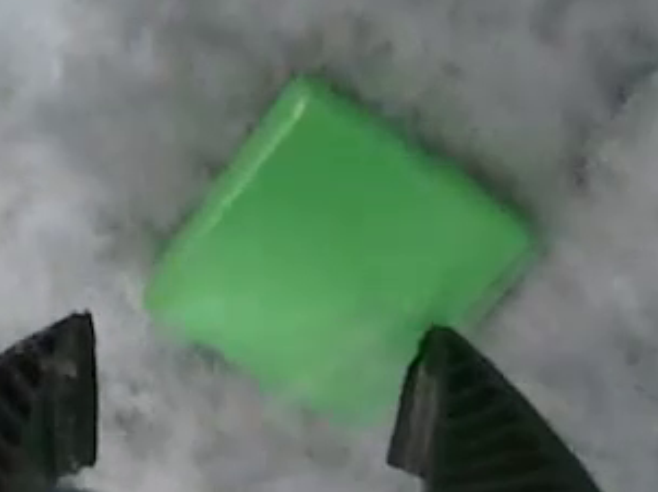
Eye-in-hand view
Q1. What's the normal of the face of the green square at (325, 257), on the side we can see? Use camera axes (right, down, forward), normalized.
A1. x=0.10, y=0.54, z=-0.84

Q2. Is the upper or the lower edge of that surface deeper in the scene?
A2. lower

